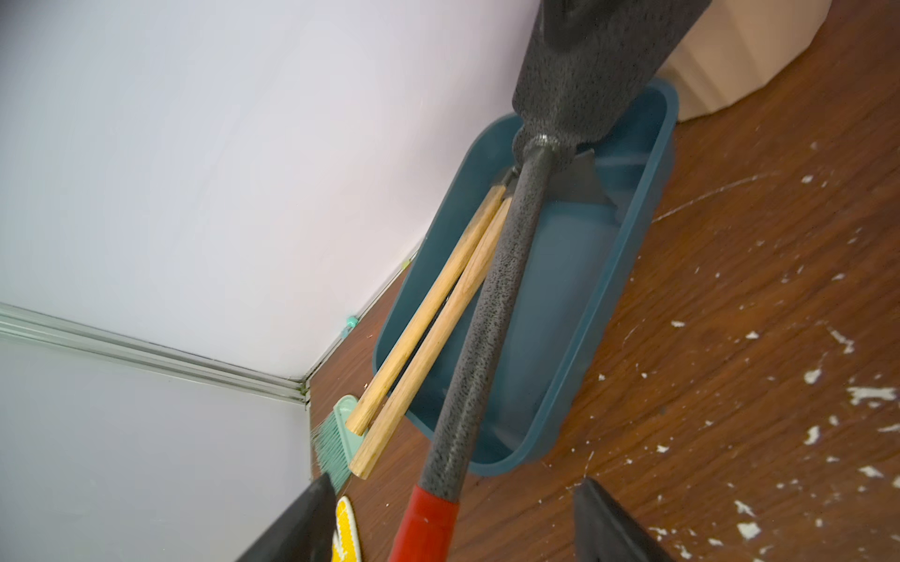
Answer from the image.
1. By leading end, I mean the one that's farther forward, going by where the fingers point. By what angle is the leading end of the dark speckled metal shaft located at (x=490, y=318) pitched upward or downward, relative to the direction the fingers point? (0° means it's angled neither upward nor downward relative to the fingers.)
42 degrees up
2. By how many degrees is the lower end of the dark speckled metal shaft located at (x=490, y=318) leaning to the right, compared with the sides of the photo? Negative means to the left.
-17
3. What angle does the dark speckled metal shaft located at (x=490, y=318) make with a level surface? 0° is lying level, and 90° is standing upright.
6 degrees
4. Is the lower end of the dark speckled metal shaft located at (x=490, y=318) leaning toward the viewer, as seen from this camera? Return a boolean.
true
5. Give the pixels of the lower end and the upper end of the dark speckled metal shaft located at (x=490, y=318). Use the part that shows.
(x=437, y=496) and (x=543, y=142)
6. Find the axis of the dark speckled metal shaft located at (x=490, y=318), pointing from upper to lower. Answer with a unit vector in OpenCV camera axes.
[-0.33, 0.85, -0.41]
